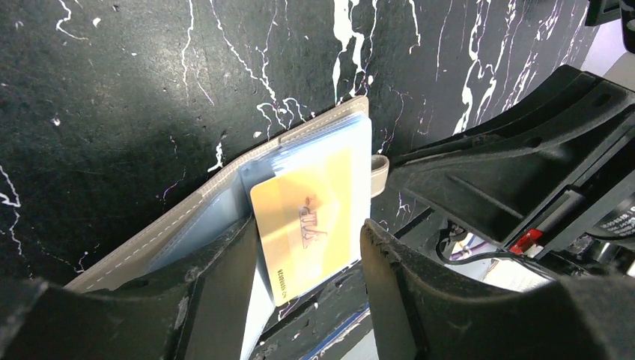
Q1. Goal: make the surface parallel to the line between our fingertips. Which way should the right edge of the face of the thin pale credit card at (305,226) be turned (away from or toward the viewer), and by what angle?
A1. turn it 33 degrees toward the viewer

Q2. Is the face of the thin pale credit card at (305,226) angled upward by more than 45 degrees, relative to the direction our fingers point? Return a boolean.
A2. false

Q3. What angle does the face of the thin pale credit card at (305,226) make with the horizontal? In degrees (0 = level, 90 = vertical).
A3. 9 degrees

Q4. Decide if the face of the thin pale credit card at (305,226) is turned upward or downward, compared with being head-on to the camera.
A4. down

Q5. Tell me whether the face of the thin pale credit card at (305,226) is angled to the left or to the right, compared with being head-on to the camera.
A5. right

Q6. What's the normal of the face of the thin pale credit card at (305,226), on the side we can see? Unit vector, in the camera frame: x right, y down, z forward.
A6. [0.55, 0.42, -0.72]

